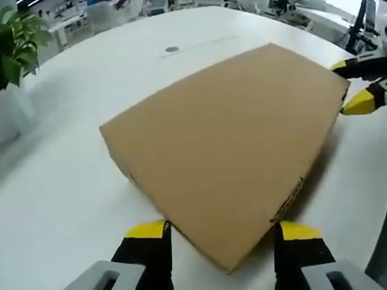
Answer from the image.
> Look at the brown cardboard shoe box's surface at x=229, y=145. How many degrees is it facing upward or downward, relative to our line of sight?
upward by 36°
